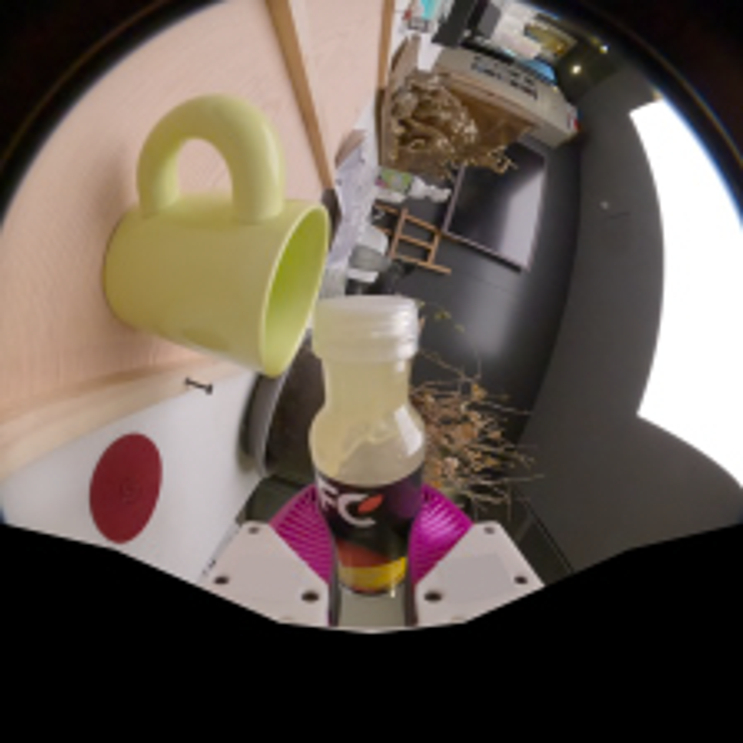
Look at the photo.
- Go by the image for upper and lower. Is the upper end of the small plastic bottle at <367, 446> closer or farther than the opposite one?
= closer
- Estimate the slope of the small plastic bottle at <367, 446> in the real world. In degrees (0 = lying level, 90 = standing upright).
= 17 deg
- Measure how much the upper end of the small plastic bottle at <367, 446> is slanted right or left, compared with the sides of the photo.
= 0 deg
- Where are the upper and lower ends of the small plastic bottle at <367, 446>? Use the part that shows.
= <367, 296> and <368, 592>
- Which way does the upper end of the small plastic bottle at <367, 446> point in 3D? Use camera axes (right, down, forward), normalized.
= [0.00, -0.98, -0.22]
